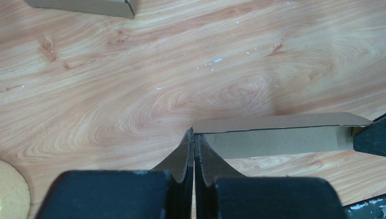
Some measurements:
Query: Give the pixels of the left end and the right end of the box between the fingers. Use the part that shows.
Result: column 193, row 140 and column 374, row 131
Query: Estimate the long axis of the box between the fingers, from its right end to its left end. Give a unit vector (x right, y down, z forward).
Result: (-1.00, 0.04, -0.03)
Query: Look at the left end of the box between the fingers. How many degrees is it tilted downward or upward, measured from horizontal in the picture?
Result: 3 deg downward
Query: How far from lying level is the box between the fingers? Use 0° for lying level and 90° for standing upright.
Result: 3 deg
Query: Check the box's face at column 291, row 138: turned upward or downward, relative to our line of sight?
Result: downward
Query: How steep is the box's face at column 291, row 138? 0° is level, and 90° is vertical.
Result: 17 deg
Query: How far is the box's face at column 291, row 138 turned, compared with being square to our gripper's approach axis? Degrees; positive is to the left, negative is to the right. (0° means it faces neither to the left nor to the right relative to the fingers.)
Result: -2
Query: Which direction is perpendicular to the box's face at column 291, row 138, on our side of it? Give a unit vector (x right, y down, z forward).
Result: (0.02, 0.24, -0.97)
